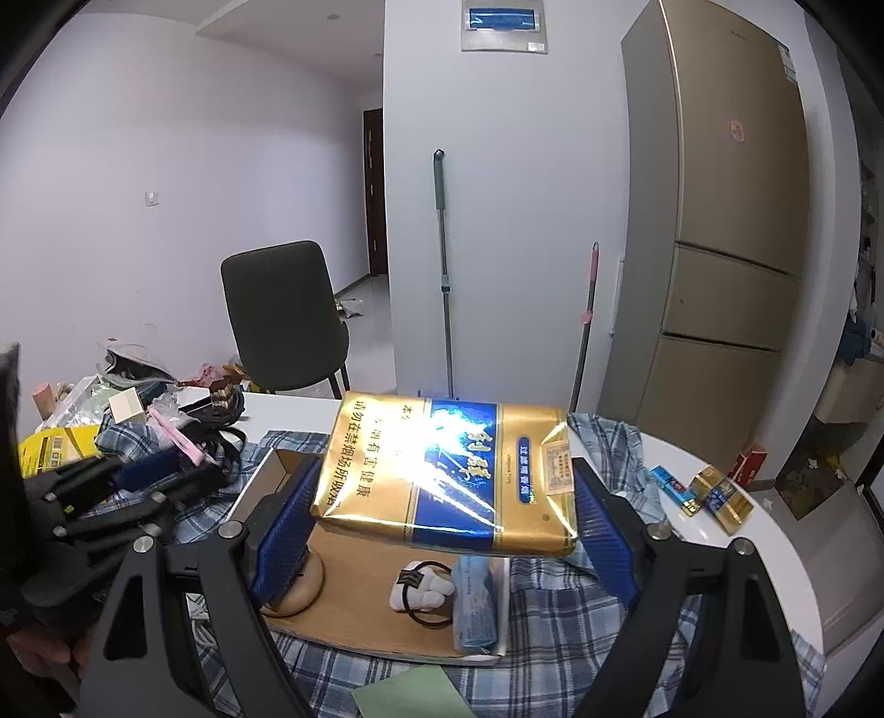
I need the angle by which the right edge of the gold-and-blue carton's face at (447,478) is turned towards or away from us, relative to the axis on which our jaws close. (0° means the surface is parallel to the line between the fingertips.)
Towards us by 1 degree.
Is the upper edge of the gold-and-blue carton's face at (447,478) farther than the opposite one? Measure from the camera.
Yes.
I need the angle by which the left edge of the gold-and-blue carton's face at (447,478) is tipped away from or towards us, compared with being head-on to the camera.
0 degrees.
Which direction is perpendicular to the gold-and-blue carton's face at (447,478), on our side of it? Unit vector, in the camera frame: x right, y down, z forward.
x=-0.01, y=-0.72, z=-0.69
